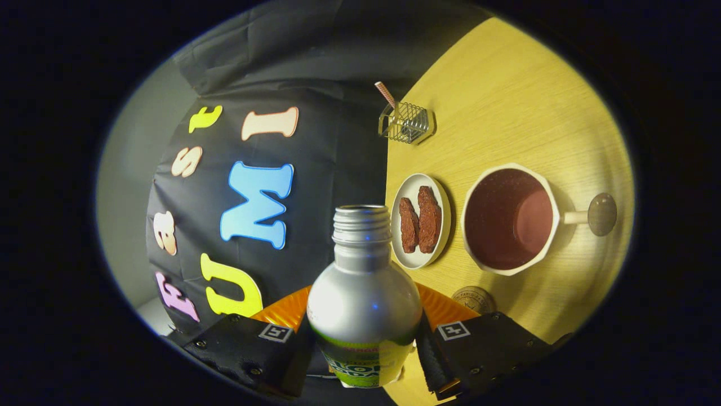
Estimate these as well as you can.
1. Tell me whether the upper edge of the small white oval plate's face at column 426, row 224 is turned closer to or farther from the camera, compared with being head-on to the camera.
farther from the camera
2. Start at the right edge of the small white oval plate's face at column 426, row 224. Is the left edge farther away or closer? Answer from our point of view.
farther away
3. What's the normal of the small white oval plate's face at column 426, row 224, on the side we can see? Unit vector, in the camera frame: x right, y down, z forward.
[-0.96, -0.16, -0.23]
